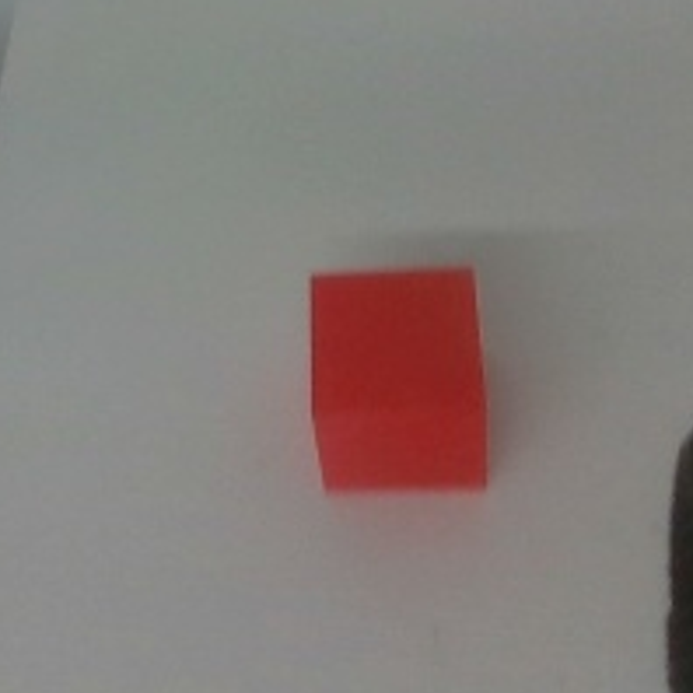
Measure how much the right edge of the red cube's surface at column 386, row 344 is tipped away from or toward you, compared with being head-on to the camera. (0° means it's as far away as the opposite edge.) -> toward by 6°
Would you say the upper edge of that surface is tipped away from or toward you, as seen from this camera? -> away
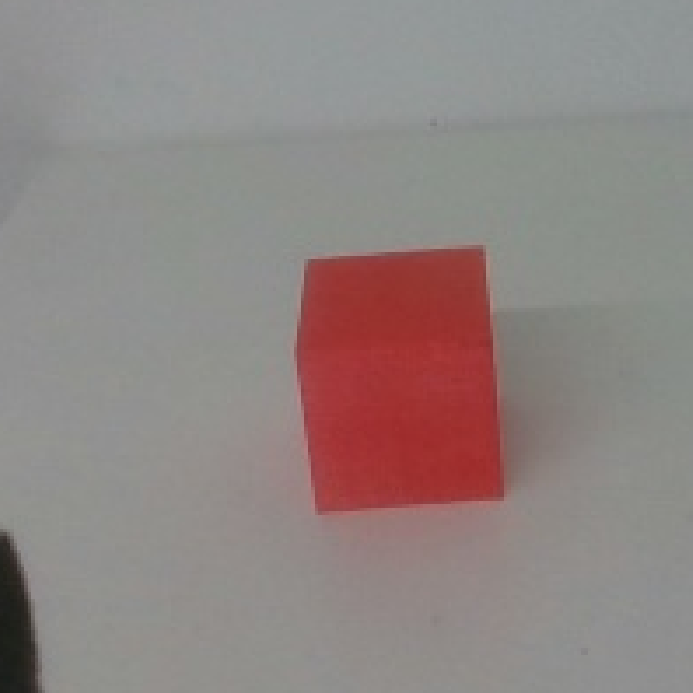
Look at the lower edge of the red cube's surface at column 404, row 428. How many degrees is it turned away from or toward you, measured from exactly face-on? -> away by 32°
